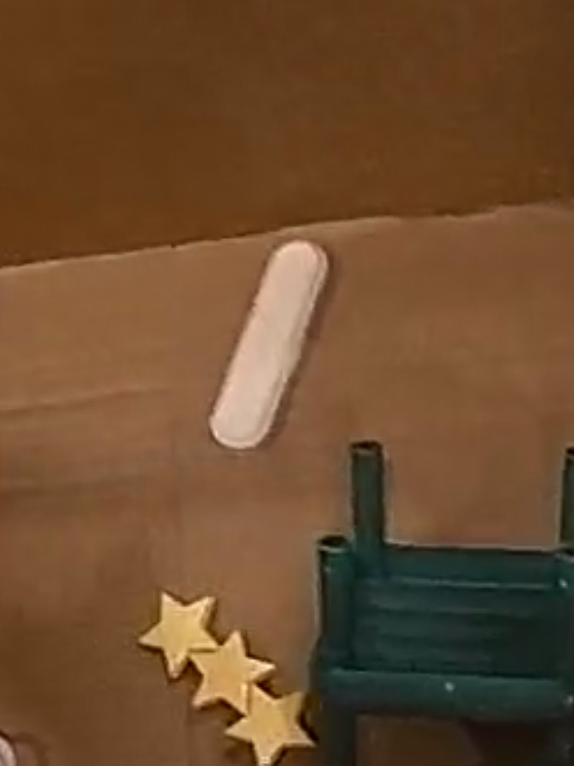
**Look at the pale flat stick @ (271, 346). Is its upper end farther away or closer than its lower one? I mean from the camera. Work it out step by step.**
Ends: upper (311, 240); lower (231, 452)
Axis, lower to upper (right, down, forward): (0.33, -0.91, 0.26)
Result: farther away

